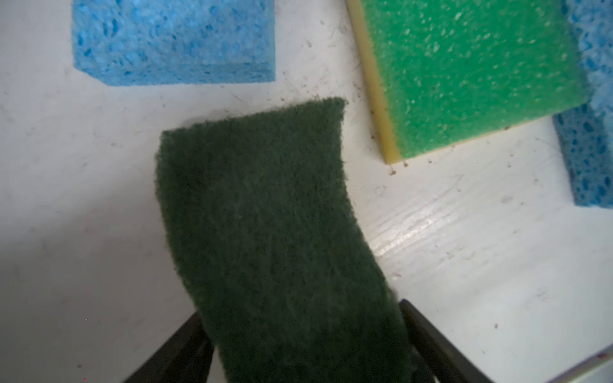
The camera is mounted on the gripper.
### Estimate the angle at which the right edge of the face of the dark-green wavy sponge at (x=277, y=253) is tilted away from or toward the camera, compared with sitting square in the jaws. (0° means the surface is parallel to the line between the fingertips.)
0 degrees

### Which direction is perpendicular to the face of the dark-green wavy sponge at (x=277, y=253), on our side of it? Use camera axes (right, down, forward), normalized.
x=0.02, y=-0.01, z=-1.00

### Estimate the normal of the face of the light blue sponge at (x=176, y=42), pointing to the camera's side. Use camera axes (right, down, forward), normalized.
x=0.01, y=0.03, z=-1.00

